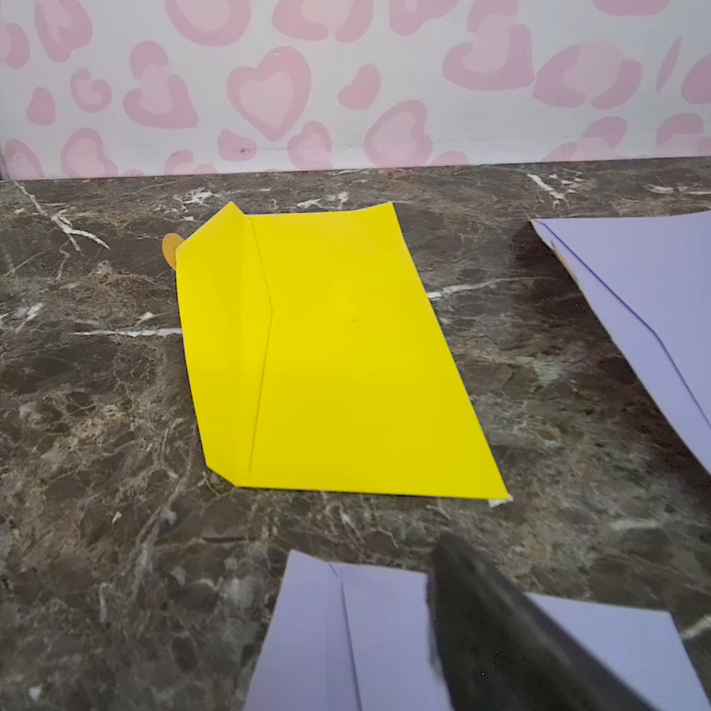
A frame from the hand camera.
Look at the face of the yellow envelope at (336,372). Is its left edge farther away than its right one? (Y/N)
N
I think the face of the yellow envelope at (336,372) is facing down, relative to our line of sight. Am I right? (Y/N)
N
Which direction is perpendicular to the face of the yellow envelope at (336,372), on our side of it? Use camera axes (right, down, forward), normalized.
(0.13, -0.69, -0.71)
